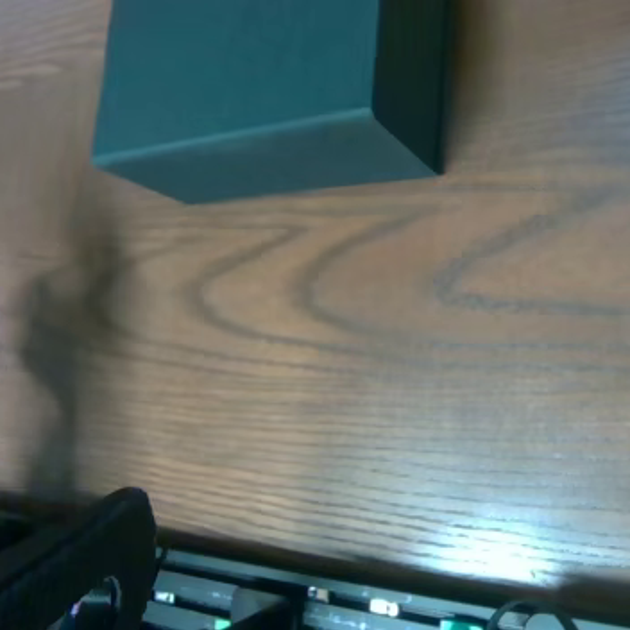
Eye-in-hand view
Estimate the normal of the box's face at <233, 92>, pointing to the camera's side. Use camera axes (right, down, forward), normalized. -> [-0.59, -0.12, -0.80]
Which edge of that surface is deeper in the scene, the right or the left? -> left
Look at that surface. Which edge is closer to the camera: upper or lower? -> lower
